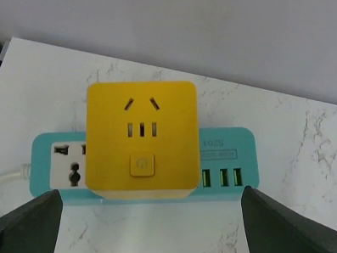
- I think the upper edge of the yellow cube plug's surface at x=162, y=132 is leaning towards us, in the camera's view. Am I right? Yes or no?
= No
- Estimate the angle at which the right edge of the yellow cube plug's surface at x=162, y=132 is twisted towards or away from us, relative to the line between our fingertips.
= Towards by 1 degree
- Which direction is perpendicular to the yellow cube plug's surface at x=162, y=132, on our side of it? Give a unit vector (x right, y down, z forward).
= (0.02, -0.29, -0.96)
